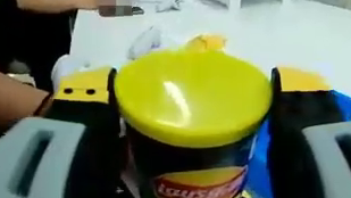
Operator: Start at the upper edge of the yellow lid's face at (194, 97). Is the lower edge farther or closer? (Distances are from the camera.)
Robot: closer
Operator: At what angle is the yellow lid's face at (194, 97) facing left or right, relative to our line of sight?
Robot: right by 6°
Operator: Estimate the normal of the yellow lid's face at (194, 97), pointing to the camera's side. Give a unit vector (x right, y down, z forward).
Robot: [0.03, -0.71, -0.71]
